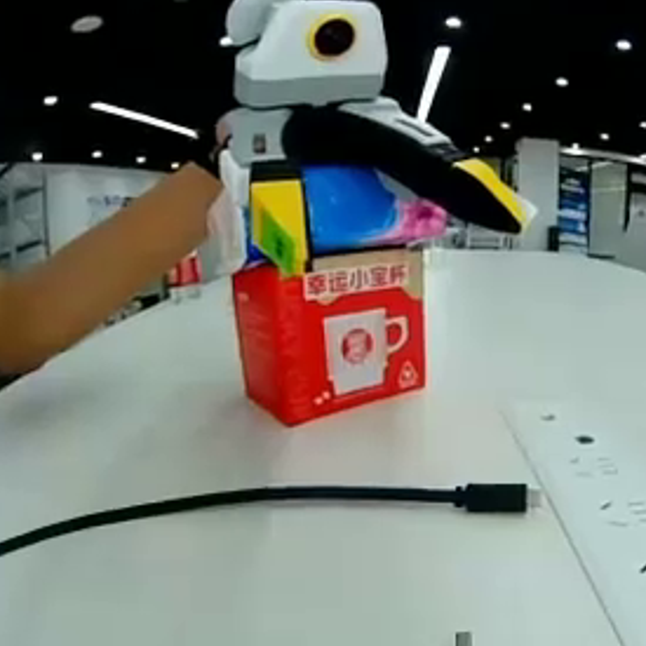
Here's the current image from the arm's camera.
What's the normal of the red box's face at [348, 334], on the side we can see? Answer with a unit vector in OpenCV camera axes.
[0.44, 0.13, -0.89]
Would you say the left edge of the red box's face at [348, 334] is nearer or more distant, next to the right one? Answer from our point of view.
Nearer.
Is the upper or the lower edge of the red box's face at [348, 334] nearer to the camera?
The upper edge.
